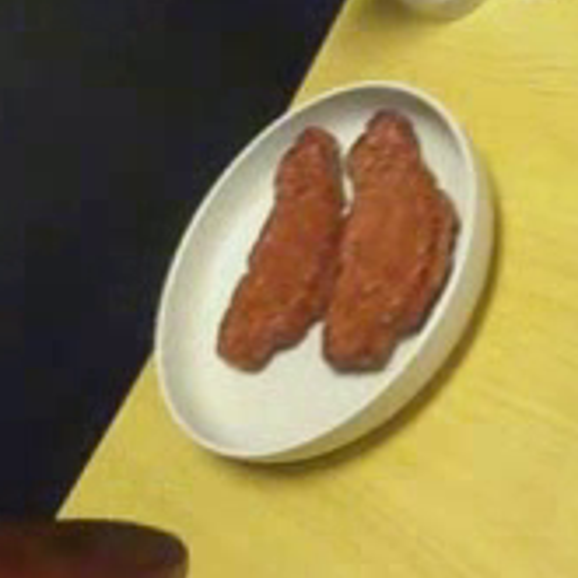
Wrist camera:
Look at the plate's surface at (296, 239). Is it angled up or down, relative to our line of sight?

Up.

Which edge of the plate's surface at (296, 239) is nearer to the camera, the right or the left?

The right edge.

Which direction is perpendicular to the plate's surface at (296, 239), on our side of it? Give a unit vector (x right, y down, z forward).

[-0.72, -0.37, -0.58]

